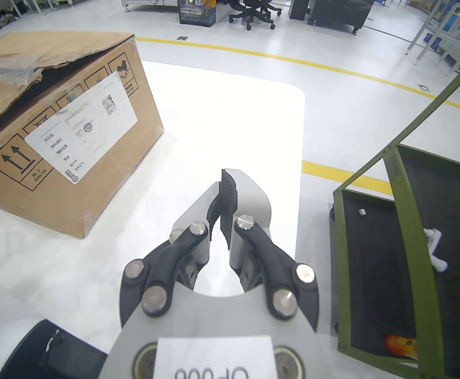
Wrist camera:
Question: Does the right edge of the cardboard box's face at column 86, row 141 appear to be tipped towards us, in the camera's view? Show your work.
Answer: Normal (right, down, forward): [0.94, 0.31, -0.12]
Result: no

